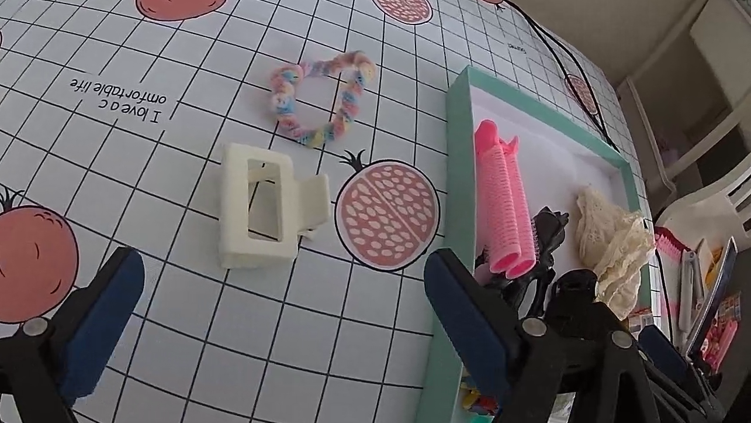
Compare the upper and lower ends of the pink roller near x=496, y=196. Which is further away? Upper
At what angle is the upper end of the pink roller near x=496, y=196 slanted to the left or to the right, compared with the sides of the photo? 8 degrees left
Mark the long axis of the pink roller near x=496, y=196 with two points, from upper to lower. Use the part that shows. x=482, y=120 and x=503, y=272
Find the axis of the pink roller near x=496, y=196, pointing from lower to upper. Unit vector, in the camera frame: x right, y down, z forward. x=0.13, y=-0.76, z=0.64
